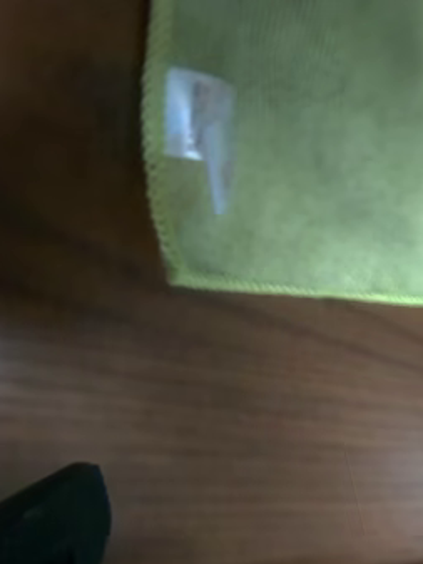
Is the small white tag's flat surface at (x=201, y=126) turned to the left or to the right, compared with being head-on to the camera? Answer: Right
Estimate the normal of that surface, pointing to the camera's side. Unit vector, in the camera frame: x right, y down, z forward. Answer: x=0.32, y=0.34, z=-0.89
